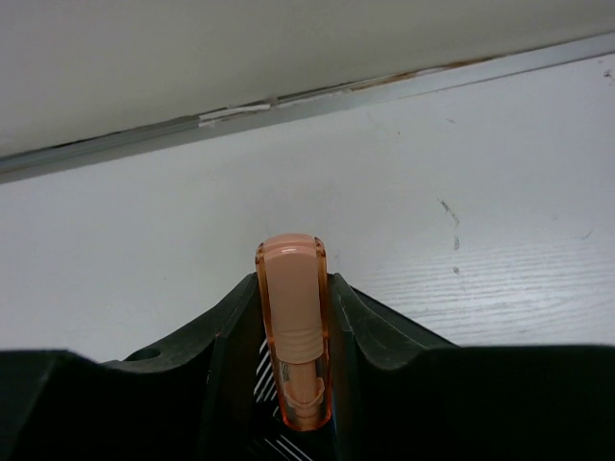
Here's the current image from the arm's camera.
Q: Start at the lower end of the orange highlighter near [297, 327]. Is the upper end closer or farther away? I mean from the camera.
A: Closer.
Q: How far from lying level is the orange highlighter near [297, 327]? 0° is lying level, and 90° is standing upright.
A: 38 degrees.
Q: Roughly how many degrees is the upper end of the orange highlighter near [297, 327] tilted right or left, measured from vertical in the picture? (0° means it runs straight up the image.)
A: Left by 5 degrees.
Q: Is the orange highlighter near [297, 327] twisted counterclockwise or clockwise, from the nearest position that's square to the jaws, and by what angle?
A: Counterclockwise by 3 degrees.
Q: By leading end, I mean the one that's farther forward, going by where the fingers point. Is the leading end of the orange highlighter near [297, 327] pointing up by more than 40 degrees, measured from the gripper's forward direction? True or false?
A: True.
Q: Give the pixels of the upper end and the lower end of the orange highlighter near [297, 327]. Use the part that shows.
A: [289, 234] and [306, 430]
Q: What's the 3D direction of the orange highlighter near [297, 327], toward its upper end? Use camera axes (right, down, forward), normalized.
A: [-0.07, -0.96, -0.27]
